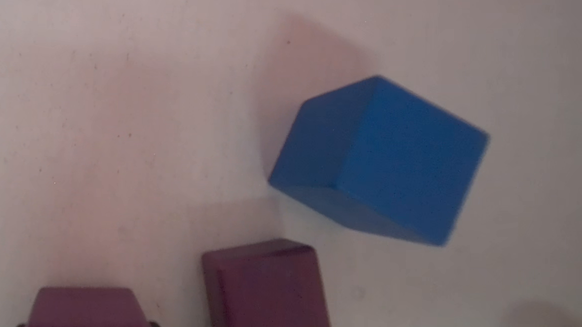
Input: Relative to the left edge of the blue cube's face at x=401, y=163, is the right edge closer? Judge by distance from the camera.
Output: No
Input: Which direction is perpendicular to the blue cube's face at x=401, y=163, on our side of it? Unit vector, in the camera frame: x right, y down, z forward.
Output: [0.51, -0.02, -0.86]
